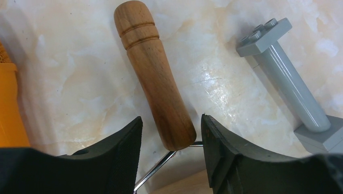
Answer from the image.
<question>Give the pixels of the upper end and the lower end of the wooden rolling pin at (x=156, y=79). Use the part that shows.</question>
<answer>(x=127, y=1) and (x=183, y=148)</answer>
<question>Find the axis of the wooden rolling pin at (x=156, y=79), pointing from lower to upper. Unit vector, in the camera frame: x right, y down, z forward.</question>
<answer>[-0.35, -0.93, -0.09]</answer>
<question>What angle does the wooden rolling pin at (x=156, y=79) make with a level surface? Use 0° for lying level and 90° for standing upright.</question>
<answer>3°</answer>
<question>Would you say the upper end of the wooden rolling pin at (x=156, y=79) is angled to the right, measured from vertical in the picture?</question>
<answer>No</answer>
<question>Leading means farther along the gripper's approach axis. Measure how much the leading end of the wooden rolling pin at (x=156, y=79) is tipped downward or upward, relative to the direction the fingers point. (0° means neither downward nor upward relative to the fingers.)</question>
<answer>Upward by 46°</answer>
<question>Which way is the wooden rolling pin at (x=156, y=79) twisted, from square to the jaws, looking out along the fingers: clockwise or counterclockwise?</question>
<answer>Counterclockwise</answer>
